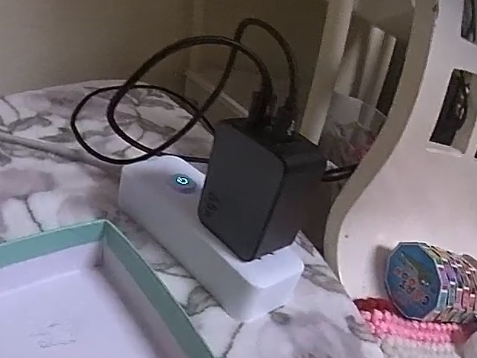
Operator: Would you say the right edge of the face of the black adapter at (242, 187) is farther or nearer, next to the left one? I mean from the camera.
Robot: nearer
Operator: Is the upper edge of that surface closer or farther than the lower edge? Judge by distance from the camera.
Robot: closer
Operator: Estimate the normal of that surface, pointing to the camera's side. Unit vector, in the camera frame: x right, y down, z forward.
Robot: x=-0.63, y=0.23, z=-0.74
